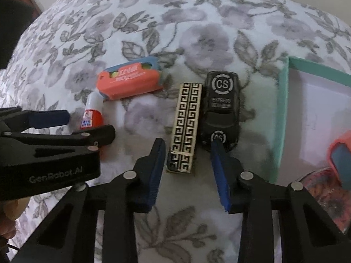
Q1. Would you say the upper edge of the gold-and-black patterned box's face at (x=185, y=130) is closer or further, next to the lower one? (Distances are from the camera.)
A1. Further.

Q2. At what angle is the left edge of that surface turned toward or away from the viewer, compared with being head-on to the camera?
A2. 10 deg away.

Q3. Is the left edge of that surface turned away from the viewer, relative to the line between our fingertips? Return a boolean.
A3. True

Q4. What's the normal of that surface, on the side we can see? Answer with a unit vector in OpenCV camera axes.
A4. (-0.21, -0.30, -0.93)

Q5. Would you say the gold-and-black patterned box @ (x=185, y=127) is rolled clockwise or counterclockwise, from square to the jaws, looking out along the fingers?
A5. CW.

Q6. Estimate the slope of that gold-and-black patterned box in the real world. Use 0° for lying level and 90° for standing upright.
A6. 0 deg.

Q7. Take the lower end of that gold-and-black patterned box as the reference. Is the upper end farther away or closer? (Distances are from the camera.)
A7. Farther away.

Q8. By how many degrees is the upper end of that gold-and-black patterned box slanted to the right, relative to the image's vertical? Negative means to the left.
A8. 9

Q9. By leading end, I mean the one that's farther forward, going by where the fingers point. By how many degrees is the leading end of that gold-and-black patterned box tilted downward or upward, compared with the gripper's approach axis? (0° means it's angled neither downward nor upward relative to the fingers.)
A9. 48 deg up.

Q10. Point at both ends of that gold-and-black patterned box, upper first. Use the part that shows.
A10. (x=192, y=82) and (x=177, y=173)

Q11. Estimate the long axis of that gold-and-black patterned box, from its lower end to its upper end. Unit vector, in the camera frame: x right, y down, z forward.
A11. (0.18, -0.95, 0.27)

